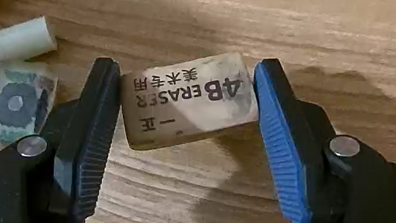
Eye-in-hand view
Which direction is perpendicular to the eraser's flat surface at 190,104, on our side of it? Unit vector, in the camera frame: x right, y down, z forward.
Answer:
x=0.03, y=-0.22, z=-0.98
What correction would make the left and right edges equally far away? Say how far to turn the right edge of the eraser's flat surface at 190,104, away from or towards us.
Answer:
Turn it 1° towards us.
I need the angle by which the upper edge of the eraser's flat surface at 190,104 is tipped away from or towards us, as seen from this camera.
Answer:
14° away.
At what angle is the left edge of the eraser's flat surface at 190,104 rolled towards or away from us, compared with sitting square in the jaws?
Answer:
1° away.
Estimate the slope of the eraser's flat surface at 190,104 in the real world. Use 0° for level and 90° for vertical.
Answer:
9°.
